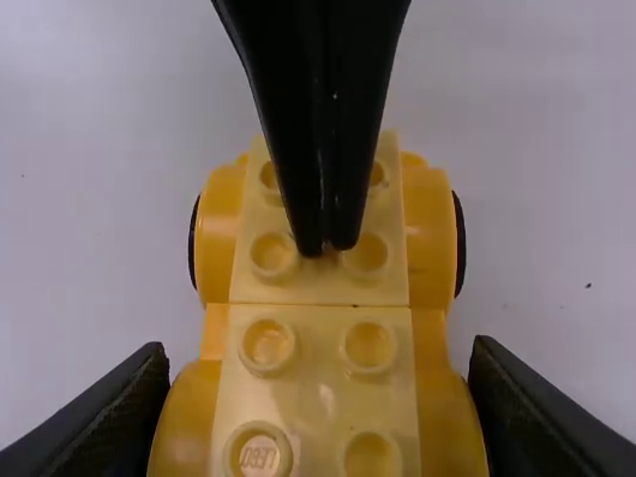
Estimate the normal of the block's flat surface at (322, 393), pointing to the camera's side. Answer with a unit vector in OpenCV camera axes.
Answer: x=-0.06, y=-0.45, z=-0.89
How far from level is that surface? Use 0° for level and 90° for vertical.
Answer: 1°
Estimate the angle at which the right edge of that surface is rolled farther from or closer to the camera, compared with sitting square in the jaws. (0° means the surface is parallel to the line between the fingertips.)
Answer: 3° closer to the camera
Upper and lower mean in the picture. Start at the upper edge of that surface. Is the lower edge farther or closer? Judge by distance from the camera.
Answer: closer
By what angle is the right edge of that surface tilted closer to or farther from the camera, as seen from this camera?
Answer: 3° closer to the camera
